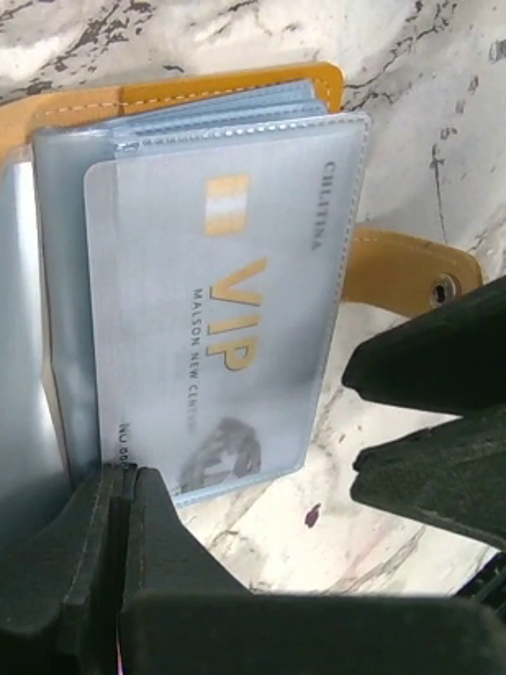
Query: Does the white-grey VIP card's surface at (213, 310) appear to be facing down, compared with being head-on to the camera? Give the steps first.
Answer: Normal (right, down, forward): x=0.47, y=0.50, z=-0.73
Result: Yes
